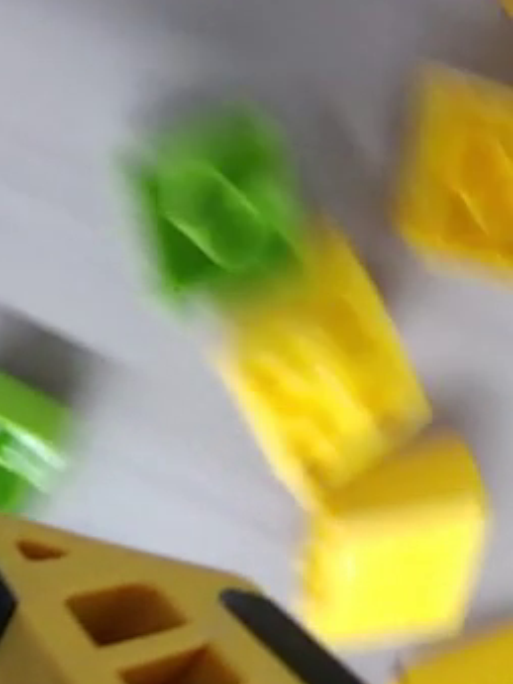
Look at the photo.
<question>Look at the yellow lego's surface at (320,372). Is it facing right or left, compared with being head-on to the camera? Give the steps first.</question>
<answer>Normal (right, down, forward): (0.10, 0.34, -0.94)
Result: right</answer>
